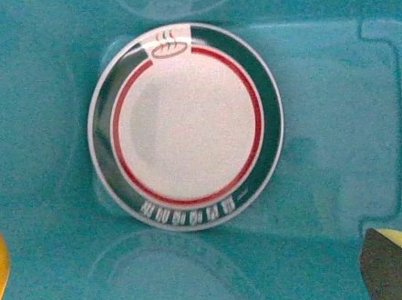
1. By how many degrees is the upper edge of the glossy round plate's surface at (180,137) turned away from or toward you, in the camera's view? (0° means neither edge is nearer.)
Away by 3 deg
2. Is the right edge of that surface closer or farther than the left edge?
Closer
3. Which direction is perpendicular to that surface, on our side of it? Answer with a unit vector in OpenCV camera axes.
(-0.23, -0.02, -0.97)
